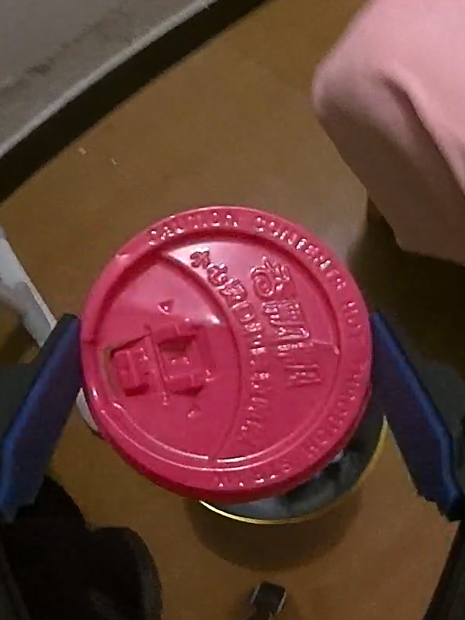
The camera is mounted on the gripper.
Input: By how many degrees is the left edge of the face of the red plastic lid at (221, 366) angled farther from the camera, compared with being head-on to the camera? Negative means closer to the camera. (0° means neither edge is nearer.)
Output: 7
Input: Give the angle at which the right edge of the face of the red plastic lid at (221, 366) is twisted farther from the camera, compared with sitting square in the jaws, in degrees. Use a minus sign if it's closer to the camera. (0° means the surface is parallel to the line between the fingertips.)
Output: -7
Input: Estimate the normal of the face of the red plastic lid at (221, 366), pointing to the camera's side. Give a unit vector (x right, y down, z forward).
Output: x=-0.11, y=-0.24, z=-0.97
